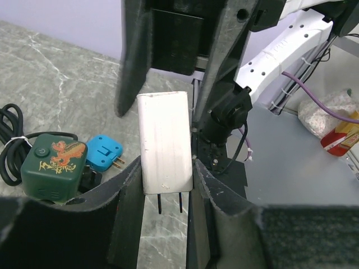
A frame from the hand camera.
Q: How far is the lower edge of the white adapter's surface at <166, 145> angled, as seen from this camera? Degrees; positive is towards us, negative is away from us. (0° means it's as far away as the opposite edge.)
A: -5
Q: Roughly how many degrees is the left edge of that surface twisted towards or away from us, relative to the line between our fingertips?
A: Towards by 1 deg.
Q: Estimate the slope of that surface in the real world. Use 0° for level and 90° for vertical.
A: 52 deg.
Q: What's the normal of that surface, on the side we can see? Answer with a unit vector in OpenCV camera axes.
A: (0.02, 0.03, -1.00)
